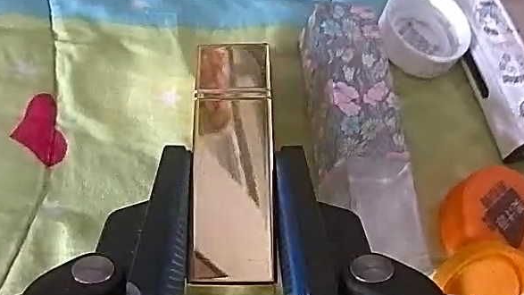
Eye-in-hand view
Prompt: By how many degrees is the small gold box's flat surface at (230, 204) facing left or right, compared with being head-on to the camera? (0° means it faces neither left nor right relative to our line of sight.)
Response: 4 degrees left

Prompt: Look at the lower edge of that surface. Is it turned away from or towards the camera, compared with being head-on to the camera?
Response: Towards

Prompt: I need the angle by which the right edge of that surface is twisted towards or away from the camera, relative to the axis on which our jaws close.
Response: 4 degrees towards

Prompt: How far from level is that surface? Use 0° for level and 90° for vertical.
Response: 15 degrees

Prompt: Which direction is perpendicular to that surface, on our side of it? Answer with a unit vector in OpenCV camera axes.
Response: (-0.02, -0.41, -0.91)

